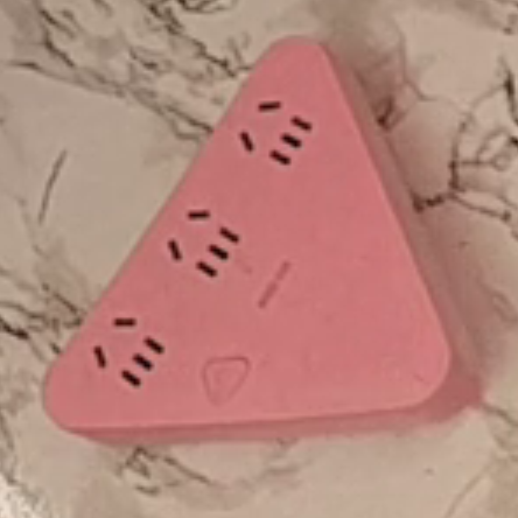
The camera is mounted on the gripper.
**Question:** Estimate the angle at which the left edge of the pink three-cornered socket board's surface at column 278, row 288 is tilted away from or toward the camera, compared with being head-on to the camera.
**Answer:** 25 degrees away.

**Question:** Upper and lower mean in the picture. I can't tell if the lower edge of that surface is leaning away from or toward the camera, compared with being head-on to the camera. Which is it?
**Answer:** Toward.

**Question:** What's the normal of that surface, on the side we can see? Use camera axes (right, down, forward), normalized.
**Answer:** [-0.43, -0.29, -0.86]

